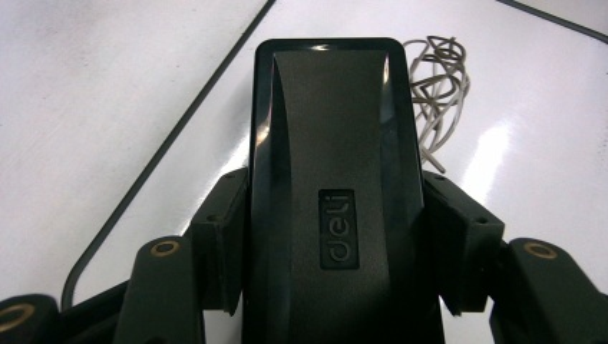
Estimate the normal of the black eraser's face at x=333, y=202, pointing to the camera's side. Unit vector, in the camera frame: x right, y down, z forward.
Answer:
(0.01, -0.28, -0.96)
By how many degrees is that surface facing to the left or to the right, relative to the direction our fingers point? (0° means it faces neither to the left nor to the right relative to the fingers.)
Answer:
0 deg.
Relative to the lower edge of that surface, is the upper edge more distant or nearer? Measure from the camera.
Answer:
More distant.
